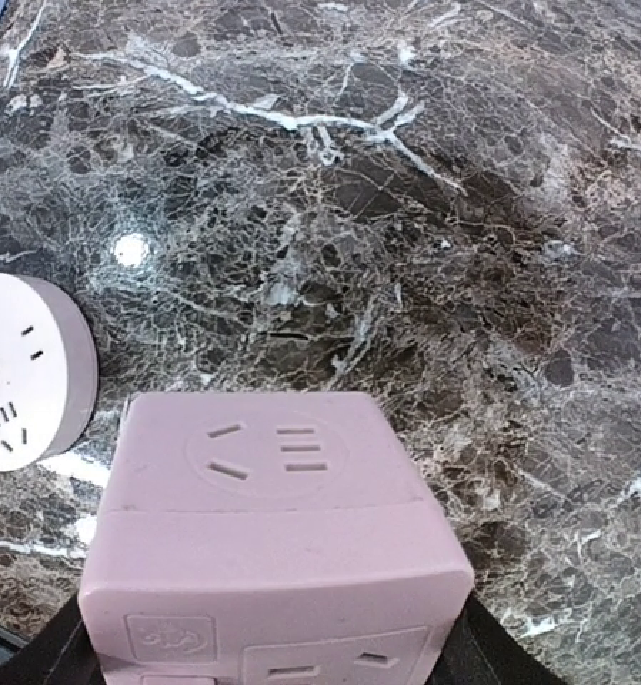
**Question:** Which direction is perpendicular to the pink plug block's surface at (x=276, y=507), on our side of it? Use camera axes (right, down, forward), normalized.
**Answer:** (0.09, -0.91, -0.40)

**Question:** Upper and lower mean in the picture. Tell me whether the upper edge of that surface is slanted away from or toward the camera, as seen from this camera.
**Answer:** Away.

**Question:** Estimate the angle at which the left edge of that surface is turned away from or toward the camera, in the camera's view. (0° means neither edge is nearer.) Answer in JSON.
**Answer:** {"direction": "toward", "degrees": 4}

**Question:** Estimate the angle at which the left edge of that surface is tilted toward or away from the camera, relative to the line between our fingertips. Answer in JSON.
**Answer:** {"direction": "toward", "degrees": 3}

